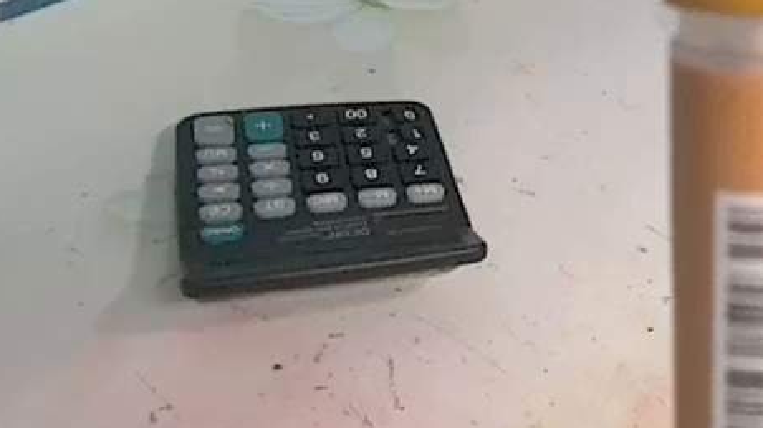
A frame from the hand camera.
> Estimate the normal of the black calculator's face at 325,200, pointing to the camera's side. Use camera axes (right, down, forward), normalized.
x=0.02, y=-0.80, z=-0.60
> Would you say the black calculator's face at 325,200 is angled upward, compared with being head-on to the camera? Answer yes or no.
Yes
